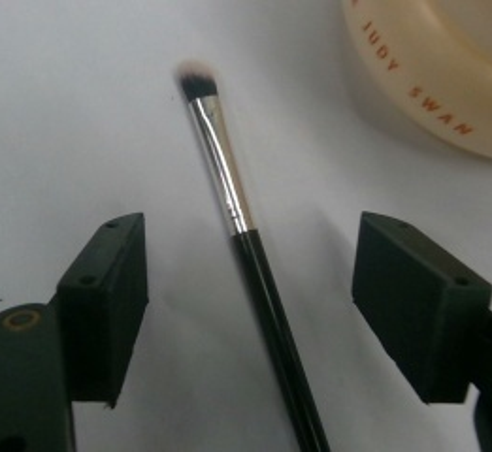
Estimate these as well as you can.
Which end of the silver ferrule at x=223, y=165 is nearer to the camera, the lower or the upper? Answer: lower
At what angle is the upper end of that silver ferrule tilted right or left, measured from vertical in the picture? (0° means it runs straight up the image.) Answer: left by 16°
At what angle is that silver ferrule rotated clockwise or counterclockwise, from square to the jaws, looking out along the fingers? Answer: counterclockwise by 18°
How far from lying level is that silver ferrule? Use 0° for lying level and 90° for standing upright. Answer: 1°
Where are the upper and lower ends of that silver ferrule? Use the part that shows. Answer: x=202, y=97 and x=242, y=232
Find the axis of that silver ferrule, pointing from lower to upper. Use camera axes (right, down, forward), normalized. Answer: [-0.28, -0.95, 0.13]
